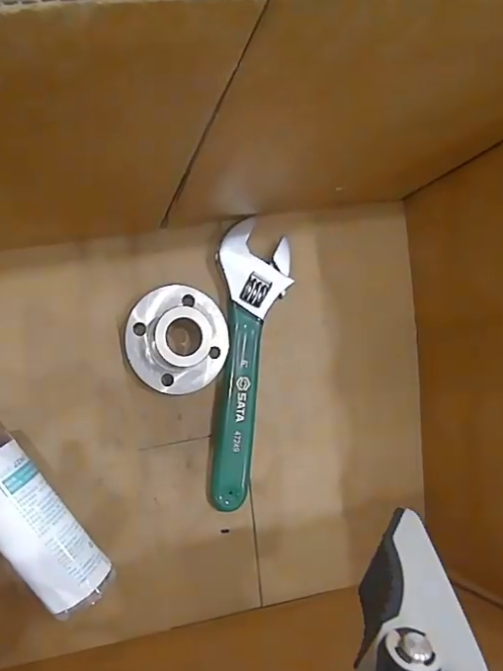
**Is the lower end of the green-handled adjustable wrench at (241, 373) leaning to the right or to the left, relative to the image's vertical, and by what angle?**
7° to the left

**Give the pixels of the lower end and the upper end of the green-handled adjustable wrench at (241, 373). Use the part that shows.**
(224, 510) and (260, 218)

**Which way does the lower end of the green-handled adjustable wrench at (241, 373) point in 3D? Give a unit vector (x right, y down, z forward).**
x=-0.10, y=0.99, z=-0.10

